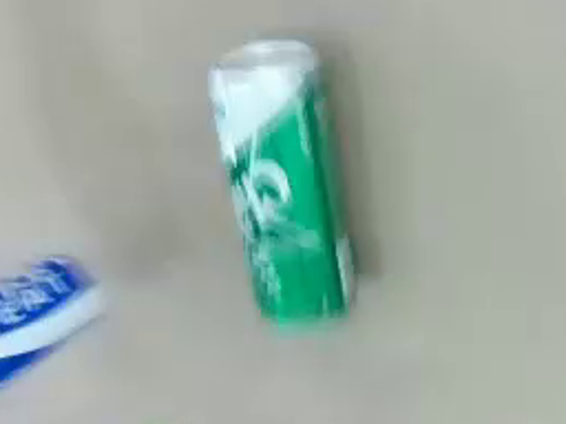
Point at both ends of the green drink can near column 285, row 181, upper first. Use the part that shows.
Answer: column 263, row 41 and column 310, row 320
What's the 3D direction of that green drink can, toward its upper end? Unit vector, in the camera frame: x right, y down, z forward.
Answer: (-0.16, -0.88, -0.44)
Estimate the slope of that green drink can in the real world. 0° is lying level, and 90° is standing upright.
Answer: 1 degree.
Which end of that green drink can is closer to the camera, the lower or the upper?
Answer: Upper.
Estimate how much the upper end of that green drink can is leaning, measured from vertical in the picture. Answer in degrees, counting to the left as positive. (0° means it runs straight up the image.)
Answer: 10
